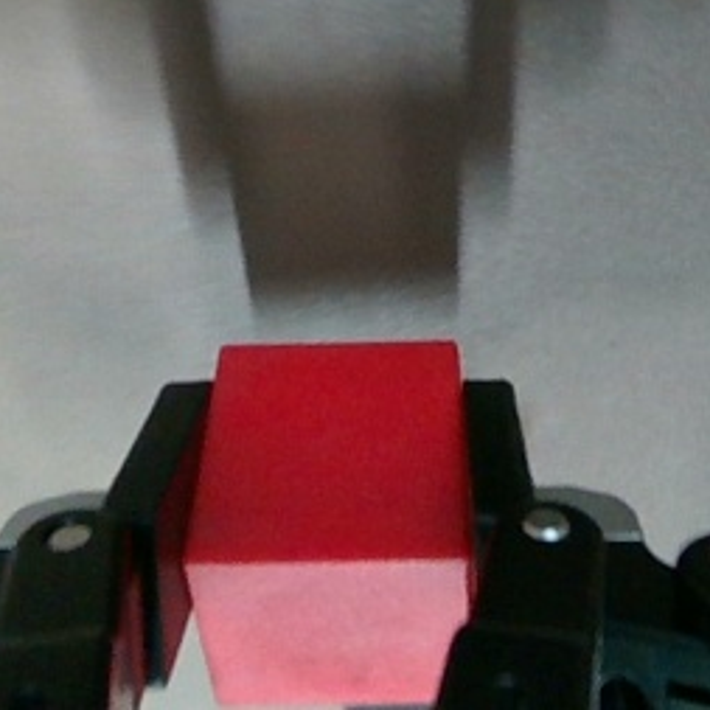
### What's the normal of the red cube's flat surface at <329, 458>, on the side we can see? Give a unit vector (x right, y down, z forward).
x=-0.07, y=-0.68, z=-0.73

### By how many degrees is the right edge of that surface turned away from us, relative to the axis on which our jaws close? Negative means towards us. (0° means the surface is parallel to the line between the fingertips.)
-2

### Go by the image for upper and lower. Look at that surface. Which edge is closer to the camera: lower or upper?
Lower

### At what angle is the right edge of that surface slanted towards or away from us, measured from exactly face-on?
6 degrees towards

